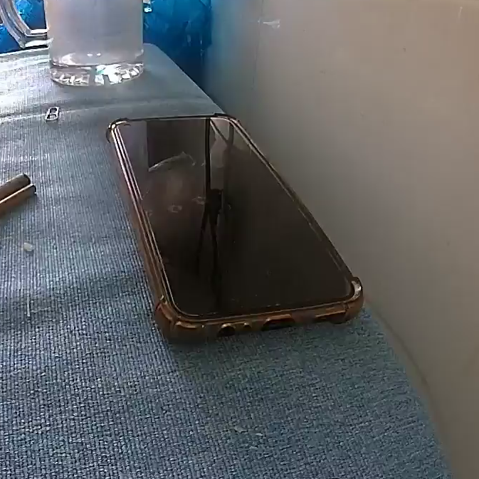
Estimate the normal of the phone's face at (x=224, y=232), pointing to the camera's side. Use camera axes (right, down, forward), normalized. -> (0.18, -0.77, -0.61)
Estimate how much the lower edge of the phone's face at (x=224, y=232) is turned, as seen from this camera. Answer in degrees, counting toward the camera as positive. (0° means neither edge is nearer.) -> 52
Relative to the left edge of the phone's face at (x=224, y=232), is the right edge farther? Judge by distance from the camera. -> yep
